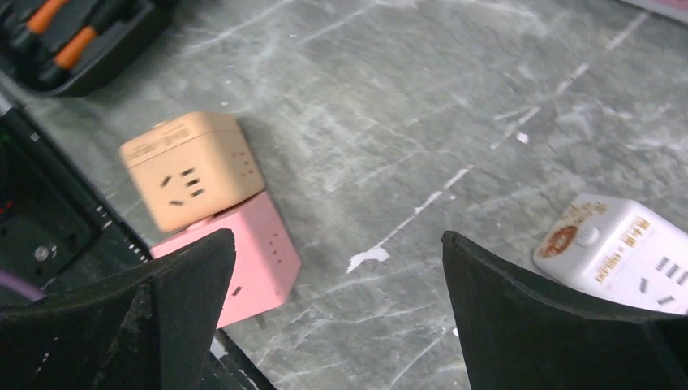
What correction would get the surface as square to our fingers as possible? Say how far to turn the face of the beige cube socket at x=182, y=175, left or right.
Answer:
turn it right by 2°
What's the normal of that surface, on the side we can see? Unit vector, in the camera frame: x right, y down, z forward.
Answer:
x=-0.06, y=0.16, z=-0.98
